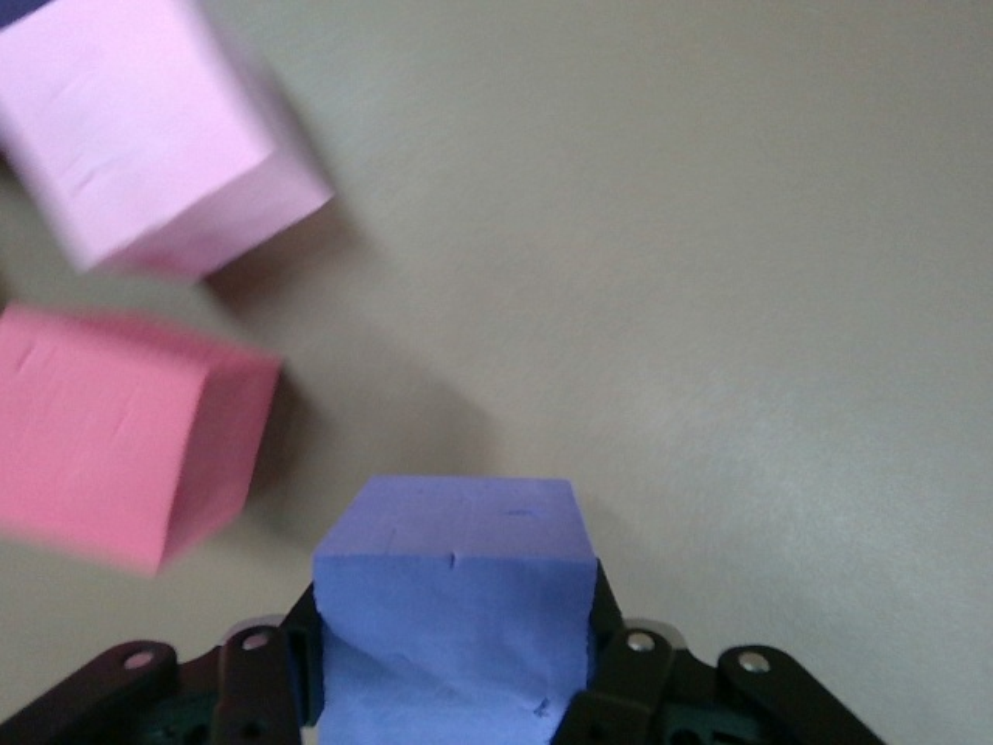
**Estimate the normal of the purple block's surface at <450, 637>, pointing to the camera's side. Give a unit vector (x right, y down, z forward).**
(-0.01, 0.09, -1.00)

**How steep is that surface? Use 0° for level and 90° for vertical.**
1 degree

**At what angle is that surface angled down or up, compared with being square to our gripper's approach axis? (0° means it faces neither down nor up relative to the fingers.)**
Down by 1 degree

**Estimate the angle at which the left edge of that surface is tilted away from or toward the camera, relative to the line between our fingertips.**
0 degrees

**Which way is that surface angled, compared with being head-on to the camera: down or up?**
Down

